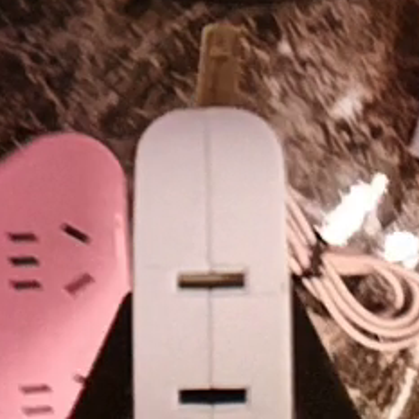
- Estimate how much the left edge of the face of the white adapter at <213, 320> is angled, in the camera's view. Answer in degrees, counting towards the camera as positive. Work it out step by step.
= Normal (right, down, forward): x=0.03, y=-0.10, z=-0.99
Result: 2
